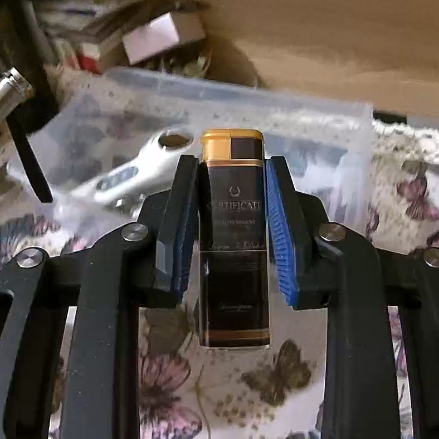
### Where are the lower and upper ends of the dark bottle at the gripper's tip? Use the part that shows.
(236, 347) and (233, 129)

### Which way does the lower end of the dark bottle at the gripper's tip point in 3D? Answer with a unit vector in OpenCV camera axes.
(0.00, 0.98, -0.19)

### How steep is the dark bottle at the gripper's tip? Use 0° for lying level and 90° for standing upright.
22 degrees

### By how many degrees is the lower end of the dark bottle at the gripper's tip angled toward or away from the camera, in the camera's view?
9 degrees toward

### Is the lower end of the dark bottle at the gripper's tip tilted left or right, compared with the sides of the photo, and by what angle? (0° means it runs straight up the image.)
1 degree right

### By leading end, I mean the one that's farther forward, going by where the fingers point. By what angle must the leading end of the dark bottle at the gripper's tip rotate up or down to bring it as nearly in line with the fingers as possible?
turn it 42 degrees down

